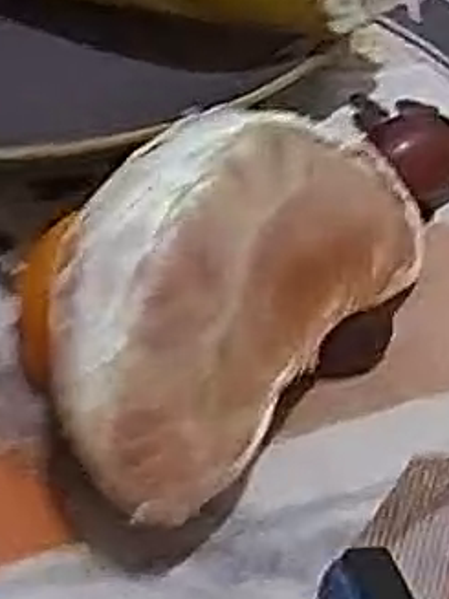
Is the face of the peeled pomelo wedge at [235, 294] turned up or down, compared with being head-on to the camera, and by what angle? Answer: 6° up
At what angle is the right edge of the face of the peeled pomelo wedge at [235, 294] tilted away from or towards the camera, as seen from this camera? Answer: 48° away from the camera
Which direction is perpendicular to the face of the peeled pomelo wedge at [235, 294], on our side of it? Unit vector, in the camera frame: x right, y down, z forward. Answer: [0.74, -0.07, -0.67]
